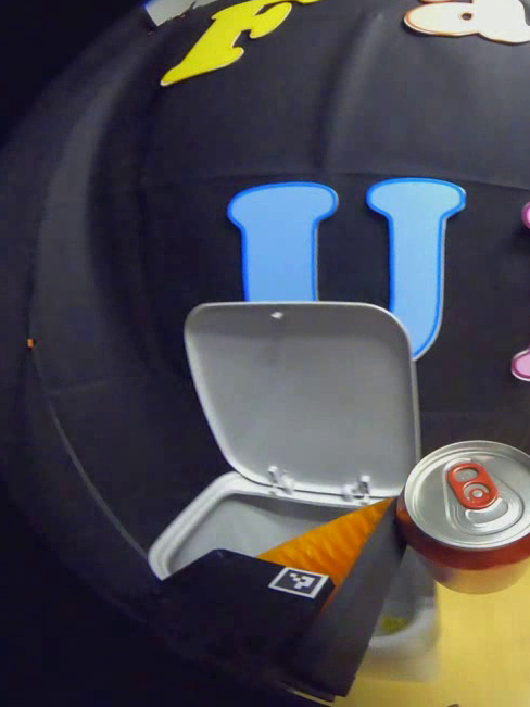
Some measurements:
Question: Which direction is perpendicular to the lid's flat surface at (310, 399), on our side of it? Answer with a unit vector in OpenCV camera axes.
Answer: x=-0.42, y=0.32, z=-0.85

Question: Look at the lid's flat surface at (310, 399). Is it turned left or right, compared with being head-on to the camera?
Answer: left

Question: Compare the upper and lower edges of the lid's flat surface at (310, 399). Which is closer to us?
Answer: upper

